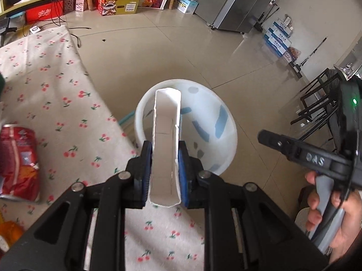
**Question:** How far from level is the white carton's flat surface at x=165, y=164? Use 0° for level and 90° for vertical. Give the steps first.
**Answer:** Normal (right, down, forward): (0.19, -0.37, -0.91)
Up: (0.41, -0.37, -0.83)
Result: 14 degrees.

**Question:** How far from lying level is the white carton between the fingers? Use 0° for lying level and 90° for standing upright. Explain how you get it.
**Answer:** Ends: lower x=162, y=206; upper x=168, y=87
Axis, upper to lower (right, down, forward): (0.00, 0.94, -0.34)
Up: (0.41, -0.37, -0.83)
Result: 3 degrees.

